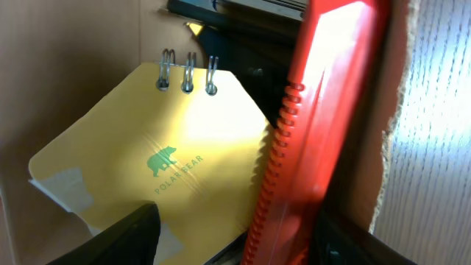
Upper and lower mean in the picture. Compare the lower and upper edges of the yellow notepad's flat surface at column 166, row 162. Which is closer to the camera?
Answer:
Upper
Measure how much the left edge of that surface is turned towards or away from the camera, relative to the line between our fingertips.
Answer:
Towards by 2°
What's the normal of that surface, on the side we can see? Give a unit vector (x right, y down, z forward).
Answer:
x=0.03, y=0.17, z=-0.99
